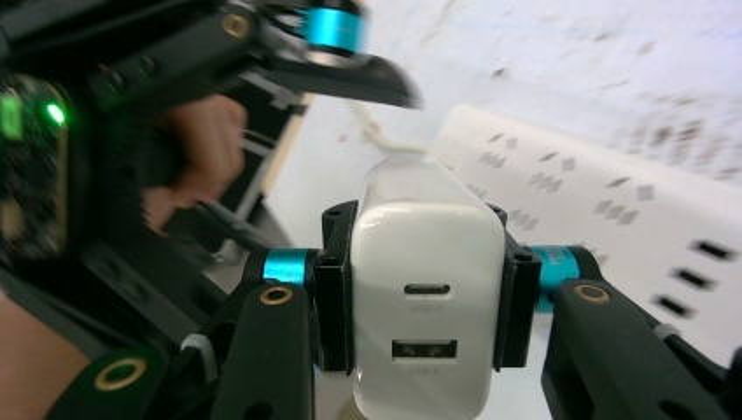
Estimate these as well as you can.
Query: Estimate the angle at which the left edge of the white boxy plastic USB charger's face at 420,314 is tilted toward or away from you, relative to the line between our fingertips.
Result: Away from me by 3 degrees.
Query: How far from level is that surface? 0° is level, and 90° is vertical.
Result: 56 degrees.
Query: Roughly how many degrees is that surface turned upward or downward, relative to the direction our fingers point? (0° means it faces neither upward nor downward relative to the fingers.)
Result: Upward by 4 degrees.
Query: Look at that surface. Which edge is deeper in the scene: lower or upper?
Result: The lower edge.
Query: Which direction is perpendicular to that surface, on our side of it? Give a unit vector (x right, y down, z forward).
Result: (-0.04, 0.23, -0.97)
